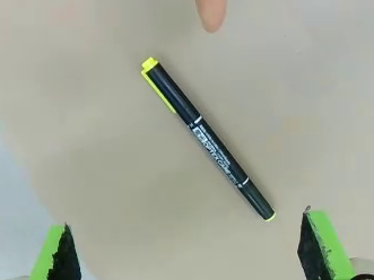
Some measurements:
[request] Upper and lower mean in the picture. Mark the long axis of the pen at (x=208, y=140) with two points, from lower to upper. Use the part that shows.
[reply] (x=272, y=219) and (x=145, y=61)
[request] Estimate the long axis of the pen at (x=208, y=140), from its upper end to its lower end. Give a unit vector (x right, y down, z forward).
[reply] x=0.62, y=0.75, z=0.23
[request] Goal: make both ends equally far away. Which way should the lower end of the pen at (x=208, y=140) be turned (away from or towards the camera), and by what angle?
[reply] Turn it 17 degrees towards the camera.
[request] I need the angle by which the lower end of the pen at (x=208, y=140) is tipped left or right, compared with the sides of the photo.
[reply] 39 degrees right.
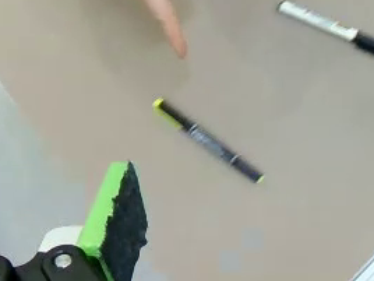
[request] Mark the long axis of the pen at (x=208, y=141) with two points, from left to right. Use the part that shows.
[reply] (x=155, y=100) and (x=261, y=180)
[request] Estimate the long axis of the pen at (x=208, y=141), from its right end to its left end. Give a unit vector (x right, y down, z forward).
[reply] x=-0.78, y=-0.60, z=0.17
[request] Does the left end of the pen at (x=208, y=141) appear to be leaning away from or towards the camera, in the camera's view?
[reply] Away.
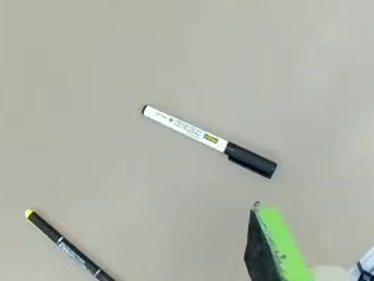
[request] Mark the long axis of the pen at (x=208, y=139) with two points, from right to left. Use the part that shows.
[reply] (x=274, y=171) and (x=142, y=108)
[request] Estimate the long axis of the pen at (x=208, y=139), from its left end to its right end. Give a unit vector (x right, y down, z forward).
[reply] x=0.88, y=0.43, z=-0.20
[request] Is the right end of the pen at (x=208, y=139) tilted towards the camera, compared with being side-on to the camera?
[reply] Yes.
